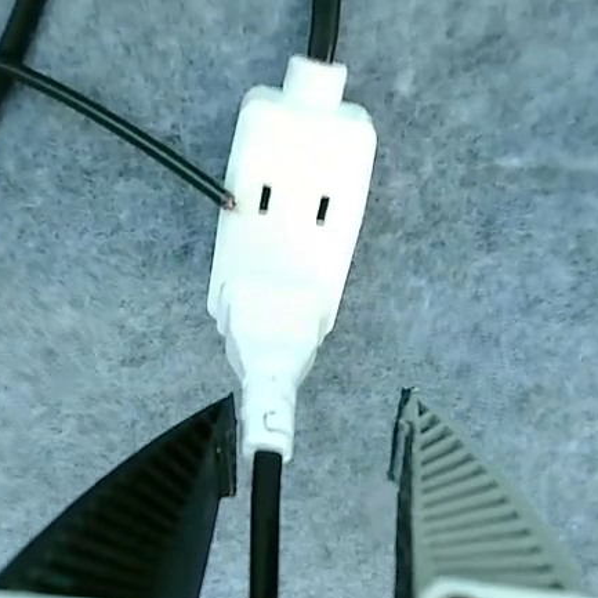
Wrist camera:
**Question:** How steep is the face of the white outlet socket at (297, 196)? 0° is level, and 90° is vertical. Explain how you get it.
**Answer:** Normal (right, down, forward): x=-0.05, y=0.14, z=-0.99
Up: x=0.00, y=0.49, z=-0.87
Result: 21 degrees

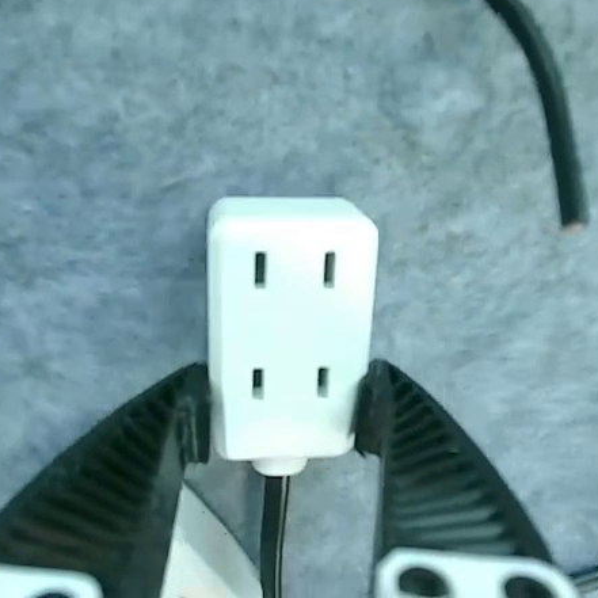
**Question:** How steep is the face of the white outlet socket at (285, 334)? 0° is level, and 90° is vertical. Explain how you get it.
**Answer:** Normal (right, down, forward): x=0.15, y=0.32, z=-0.93
Up: x=0.16, y=0.31, z=-0.94
Result: 1 degree

